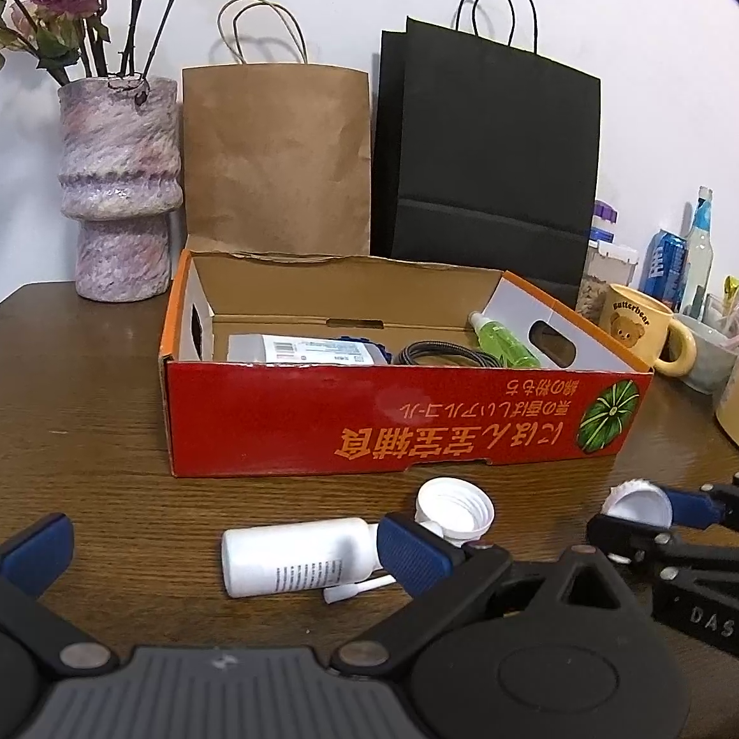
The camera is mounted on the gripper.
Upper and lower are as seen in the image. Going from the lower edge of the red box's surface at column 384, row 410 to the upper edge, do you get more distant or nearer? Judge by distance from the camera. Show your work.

Normal (right, down, forward): x=0.28, y=0.50, z=-0.82
Result: nearer

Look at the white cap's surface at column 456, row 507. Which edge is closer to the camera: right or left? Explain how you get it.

Normal (right, down, forward): x=0.19, y=-0.85, z=-0.49
Result: the left edge

